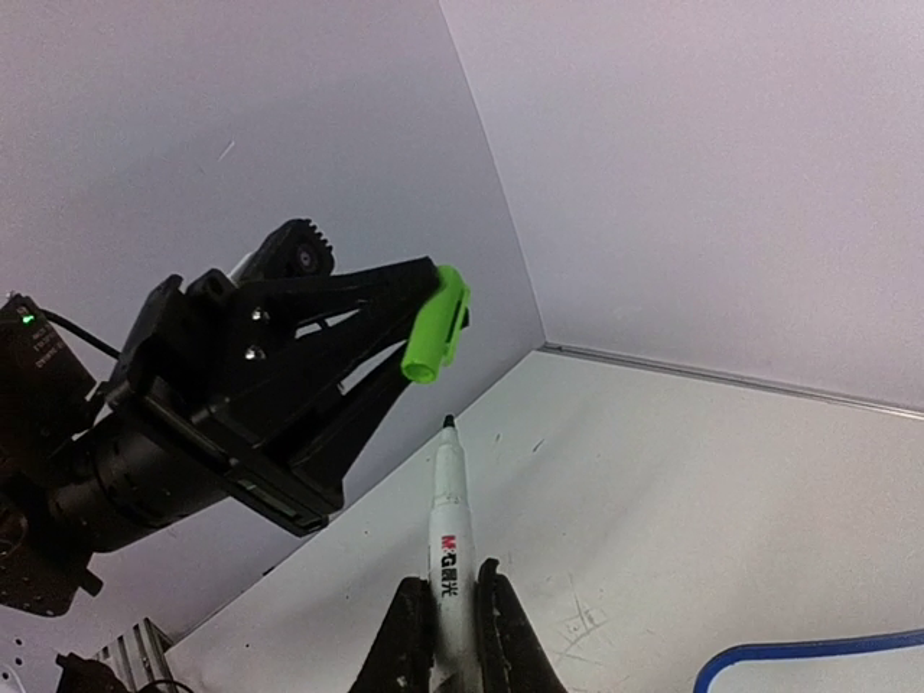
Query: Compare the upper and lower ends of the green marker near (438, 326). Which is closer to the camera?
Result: lower
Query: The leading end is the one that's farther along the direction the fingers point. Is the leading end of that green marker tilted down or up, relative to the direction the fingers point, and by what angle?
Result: up by 30 deg
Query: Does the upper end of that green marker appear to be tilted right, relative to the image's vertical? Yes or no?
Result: yes
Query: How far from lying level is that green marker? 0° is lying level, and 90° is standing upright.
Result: 21 deg
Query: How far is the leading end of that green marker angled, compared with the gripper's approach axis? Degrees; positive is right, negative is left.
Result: 21
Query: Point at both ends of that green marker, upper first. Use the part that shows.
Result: (462, 270) and (415, 382)
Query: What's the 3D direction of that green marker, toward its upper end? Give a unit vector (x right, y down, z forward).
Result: x=0.29, y=-0.79, z=0.54
